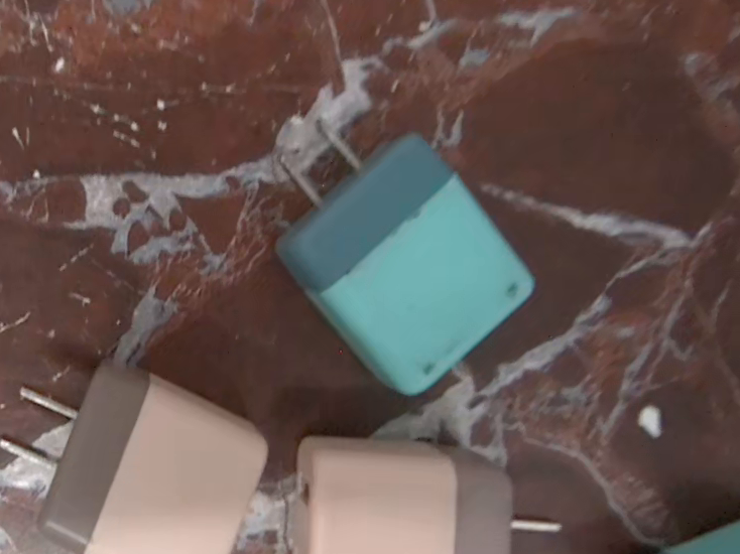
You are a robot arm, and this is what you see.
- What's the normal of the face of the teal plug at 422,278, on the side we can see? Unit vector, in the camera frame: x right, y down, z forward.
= (0.30, 0.03, -0.95)
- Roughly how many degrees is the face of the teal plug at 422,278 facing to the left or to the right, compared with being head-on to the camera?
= 22° right
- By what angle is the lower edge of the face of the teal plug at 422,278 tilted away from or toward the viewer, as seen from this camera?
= 2° away
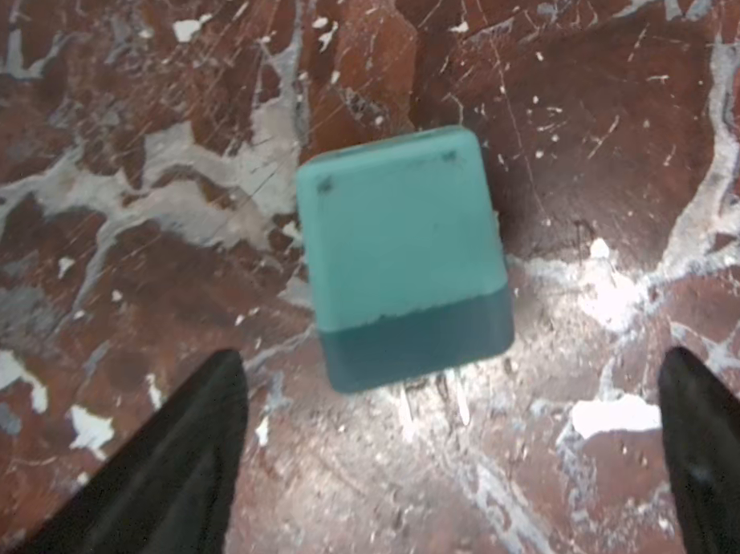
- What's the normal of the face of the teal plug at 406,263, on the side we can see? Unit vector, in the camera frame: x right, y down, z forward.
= (-0.04, 0.30, -0.95)
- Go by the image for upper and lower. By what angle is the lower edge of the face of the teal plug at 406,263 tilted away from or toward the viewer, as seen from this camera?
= 16° away
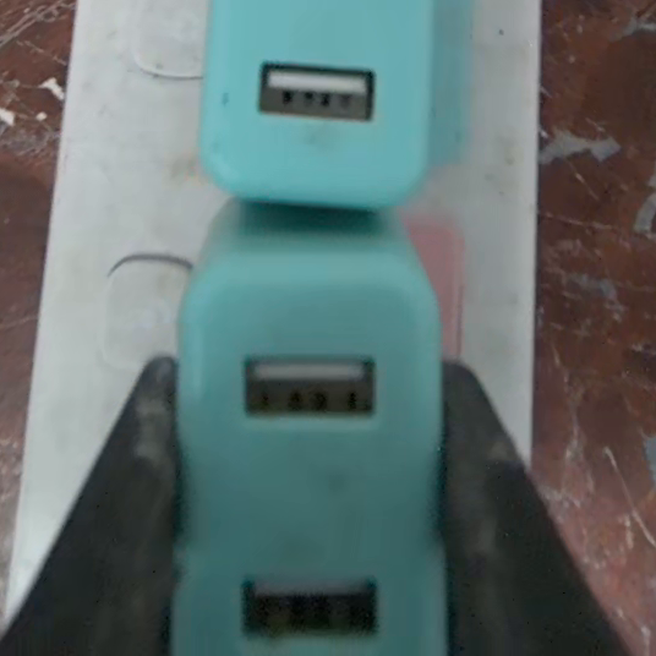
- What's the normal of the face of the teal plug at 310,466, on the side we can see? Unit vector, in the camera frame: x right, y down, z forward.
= (0.02, 0.21, -0.98)
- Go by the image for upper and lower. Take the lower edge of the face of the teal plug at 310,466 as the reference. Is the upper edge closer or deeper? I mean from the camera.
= closer
